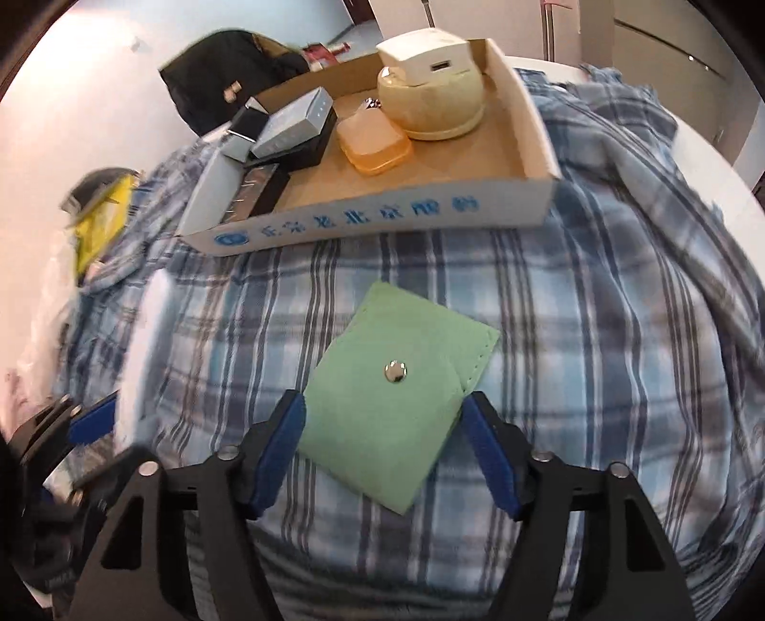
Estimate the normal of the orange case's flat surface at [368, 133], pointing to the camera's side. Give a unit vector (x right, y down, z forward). x=-0.29, y=-0.28, z=-0.92
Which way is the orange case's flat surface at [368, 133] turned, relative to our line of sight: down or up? up
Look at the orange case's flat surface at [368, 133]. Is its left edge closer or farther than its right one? farther
